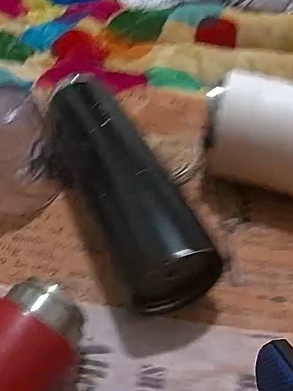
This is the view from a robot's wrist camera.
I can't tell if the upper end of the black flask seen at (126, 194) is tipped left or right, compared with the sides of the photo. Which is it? left
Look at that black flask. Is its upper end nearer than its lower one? nope
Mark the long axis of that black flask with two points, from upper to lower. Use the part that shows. (57, 86) and (191, 304)
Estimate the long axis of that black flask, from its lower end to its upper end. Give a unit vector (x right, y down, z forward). (-0.43, -0.65, 0.63)
